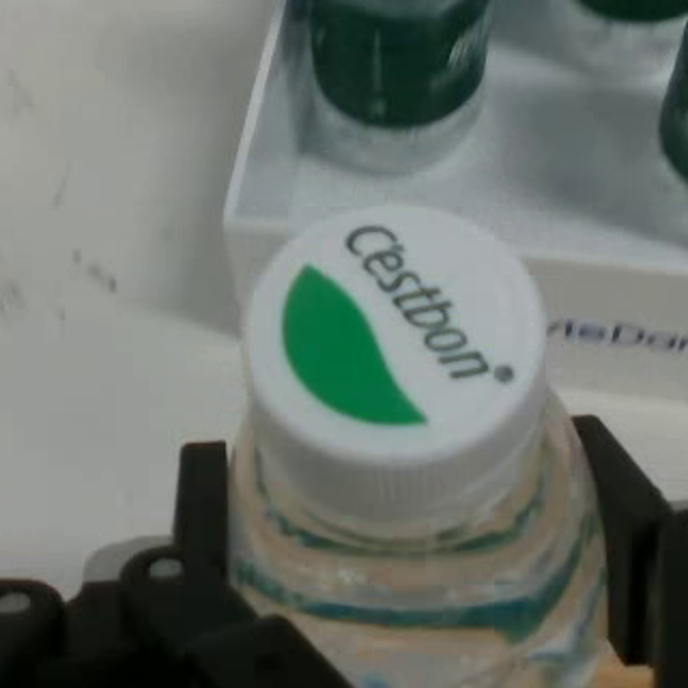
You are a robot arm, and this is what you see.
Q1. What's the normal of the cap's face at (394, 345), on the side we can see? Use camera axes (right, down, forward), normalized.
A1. x=-0.05, y=-0.54, z=-0.84

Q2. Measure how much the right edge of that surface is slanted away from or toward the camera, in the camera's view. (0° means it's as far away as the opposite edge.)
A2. toward by 1°

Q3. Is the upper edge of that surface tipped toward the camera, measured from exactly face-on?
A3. no

